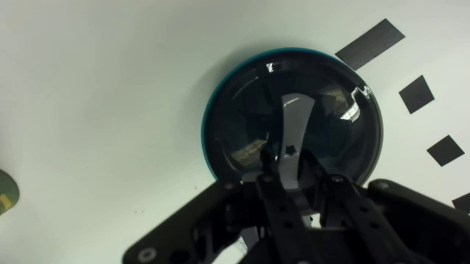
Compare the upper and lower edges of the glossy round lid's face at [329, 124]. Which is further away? lower
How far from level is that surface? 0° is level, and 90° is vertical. 4°
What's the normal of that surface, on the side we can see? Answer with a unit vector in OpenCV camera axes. [-0.04, 0.27, -0.96]
